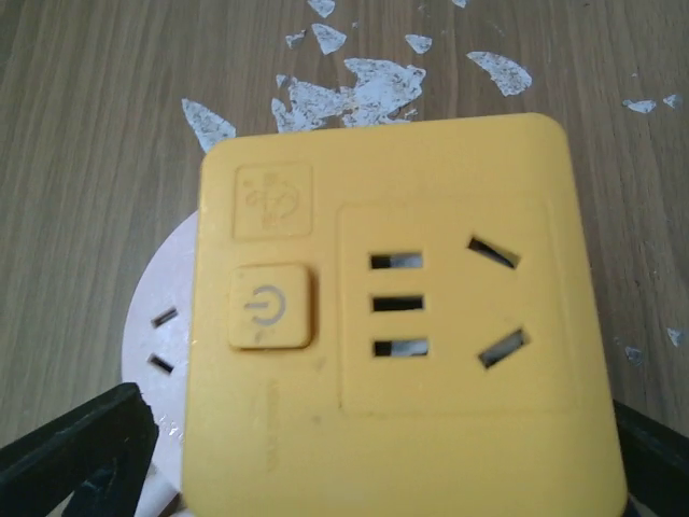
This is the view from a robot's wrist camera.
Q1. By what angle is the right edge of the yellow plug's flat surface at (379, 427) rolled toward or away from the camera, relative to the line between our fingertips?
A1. 6 degrees toward

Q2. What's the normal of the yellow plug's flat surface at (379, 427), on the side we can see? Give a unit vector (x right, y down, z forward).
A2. (-0.12, -0.24, -0.96)

